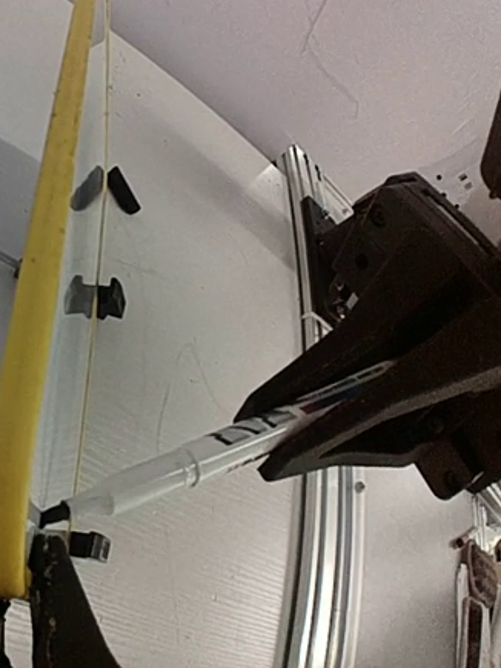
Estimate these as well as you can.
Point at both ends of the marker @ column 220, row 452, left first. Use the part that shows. column 41, row 523 and column 392, row 362
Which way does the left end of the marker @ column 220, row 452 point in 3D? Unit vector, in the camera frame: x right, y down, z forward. x=-0.75, y=0.27, z=-0.60
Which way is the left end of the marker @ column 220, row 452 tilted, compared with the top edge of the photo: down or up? Down
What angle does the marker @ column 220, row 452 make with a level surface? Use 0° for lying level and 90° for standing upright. 21°
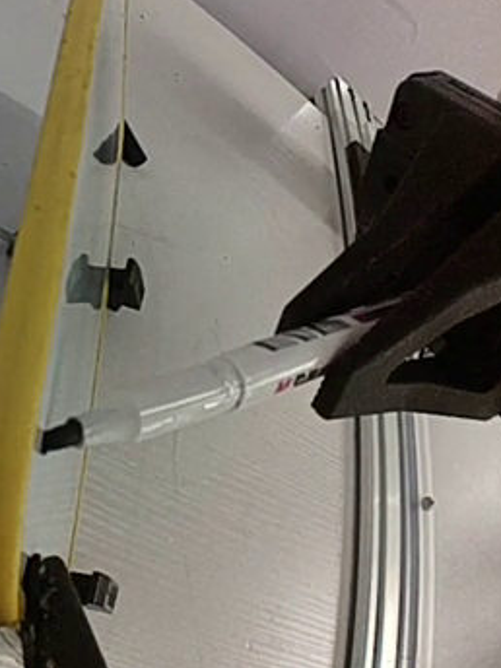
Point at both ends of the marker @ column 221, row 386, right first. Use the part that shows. column 396, row 310 and column 41, row 451
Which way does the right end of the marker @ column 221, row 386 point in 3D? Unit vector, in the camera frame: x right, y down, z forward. x=0.72, y=-0.25, z=0.64
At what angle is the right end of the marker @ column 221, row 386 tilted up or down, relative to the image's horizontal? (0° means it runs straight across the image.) 22° up
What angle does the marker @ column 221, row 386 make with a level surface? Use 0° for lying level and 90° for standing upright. 15°
